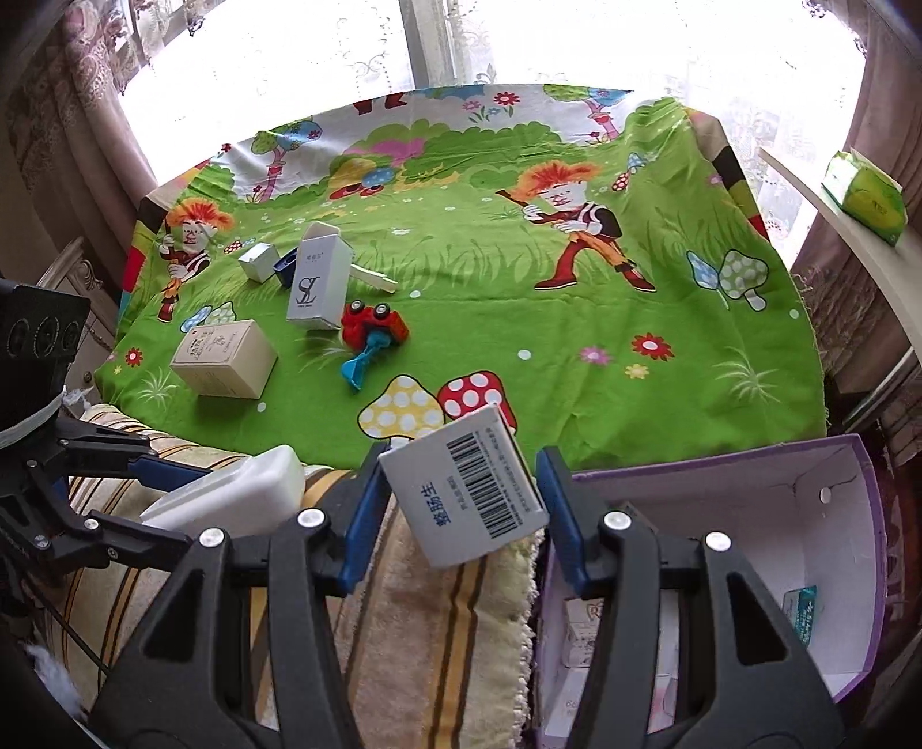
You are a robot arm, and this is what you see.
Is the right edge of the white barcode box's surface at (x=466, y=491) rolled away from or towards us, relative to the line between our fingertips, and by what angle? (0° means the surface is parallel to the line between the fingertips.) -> 4° towards
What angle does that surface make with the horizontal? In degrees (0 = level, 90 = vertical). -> 12°
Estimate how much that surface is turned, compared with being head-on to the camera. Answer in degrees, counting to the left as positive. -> 4
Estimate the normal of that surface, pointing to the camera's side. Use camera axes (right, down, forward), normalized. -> (-0.08, -0.41, -0.91)
